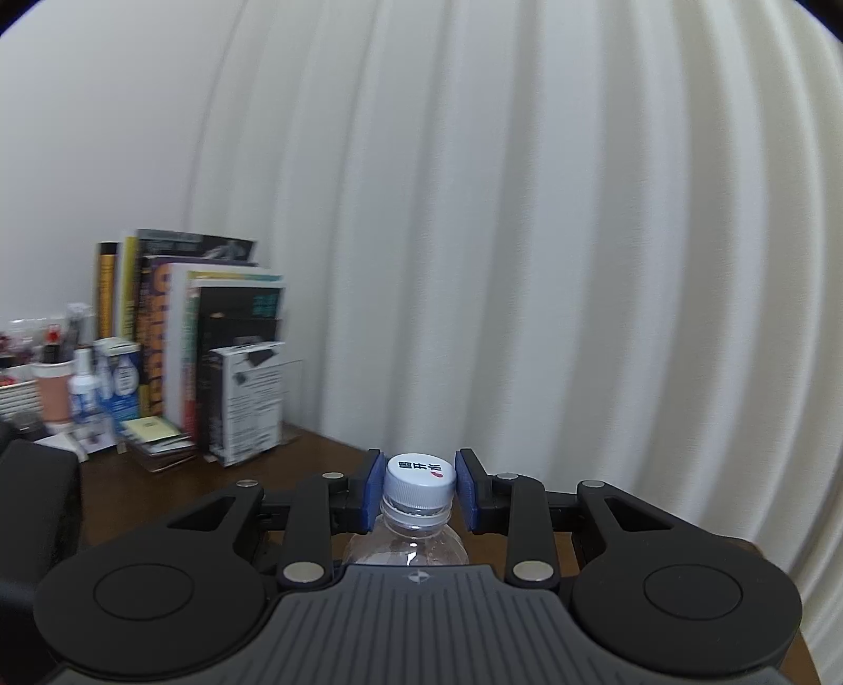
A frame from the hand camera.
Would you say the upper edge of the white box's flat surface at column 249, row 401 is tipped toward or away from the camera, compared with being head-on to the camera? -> Toward
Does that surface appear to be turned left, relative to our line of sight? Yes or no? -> No
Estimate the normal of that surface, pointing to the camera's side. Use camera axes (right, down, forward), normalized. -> x=0.90, y=0.18, z=-0.39
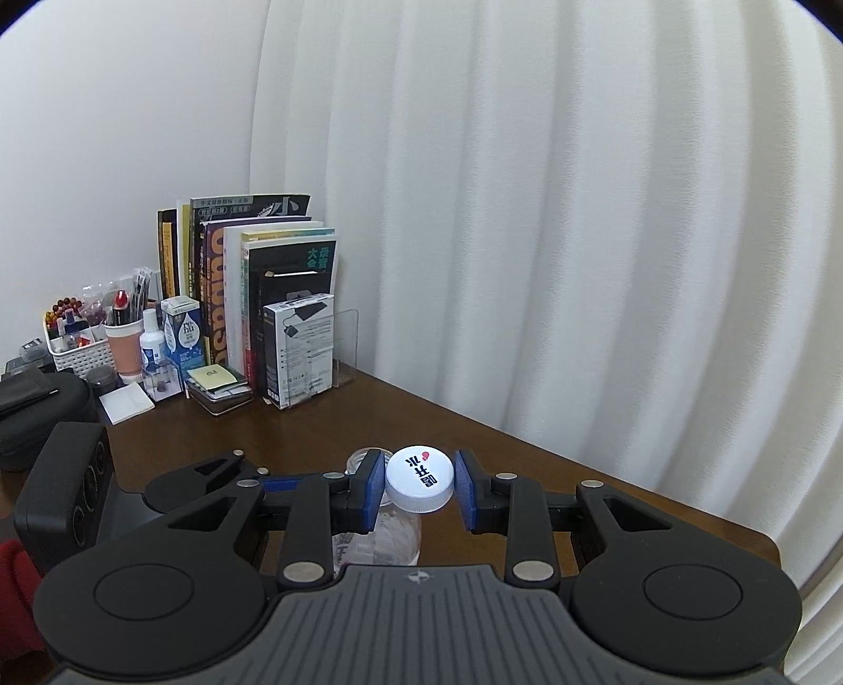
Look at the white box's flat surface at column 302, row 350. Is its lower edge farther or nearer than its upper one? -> Farther
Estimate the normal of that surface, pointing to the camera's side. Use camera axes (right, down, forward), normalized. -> x=0.79, y=0.29, z=-0.53
